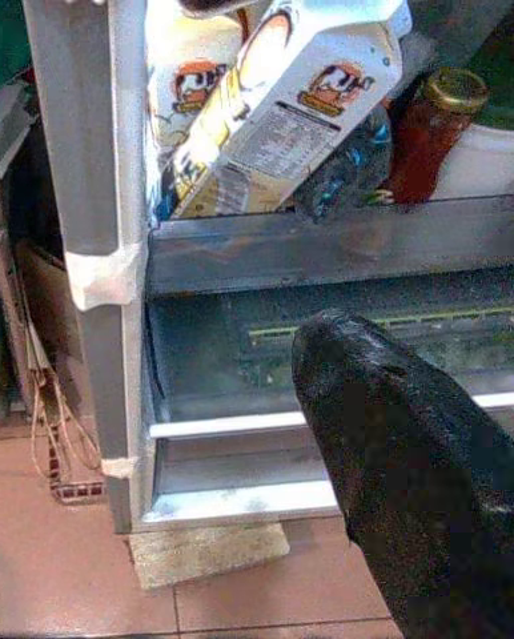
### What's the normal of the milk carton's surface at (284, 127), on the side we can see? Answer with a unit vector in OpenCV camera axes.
(0.11, 0.82, -0.56)

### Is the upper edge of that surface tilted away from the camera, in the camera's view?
no

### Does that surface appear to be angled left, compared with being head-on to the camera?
no

